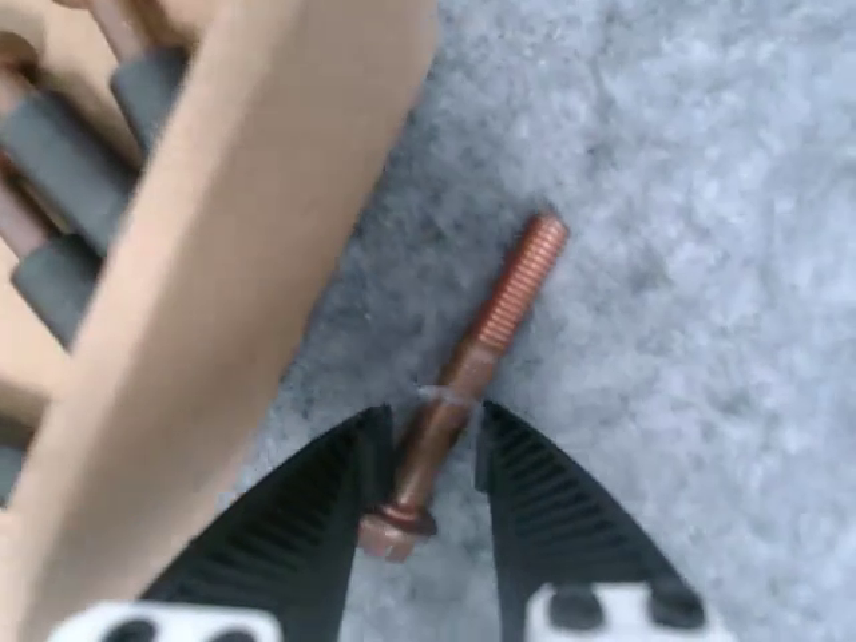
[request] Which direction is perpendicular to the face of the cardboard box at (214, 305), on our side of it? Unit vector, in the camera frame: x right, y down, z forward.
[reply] x=0.88, y=0.47, z=-0.07
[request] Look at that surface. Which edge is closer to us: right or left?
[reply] Left
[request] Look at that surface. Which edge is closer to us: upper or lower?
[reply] Upper
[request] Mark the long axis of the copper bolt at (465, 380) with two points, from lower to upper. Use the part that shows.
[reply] (373, 553) and (555, 214)
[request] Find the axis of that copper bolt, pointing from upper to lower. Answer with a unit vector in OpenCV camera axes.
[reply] x=-0.46, y=0.88, z=0.08
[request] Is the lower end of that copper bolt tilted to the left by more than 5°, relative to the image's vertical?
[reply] Yes
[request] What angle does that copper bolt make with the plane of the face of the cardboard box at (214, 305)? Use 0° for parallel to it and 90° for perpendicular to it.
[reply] 0°
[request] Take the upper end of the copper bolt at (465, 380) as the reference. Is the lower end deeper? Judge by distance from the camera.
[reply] Yes
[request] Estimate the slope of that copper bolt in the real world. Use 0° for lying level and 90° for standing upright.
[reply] 4°
